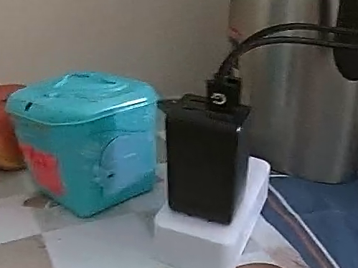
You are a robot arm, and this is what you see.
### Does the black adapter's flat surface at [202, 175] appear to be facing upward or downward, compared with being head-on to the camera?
down

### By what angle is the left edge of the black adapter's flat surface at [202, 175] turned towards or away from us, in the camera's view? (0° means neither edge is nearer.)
16° away

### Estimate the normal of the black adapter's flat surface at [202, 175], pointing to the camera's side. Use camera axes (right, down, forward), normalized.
[-0.26, 0.42, -0.87]

